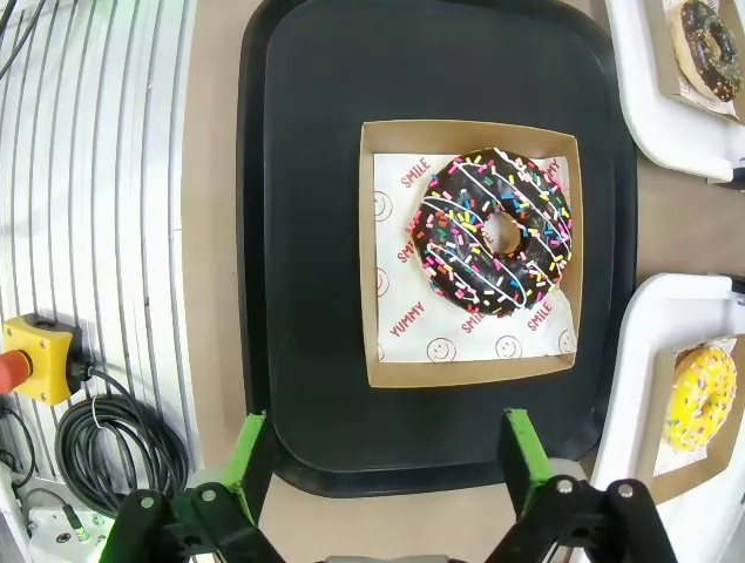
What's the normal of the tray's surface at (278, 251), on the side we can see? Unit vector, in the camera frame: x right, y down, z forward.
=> [0.10, 0.11, -0.99]
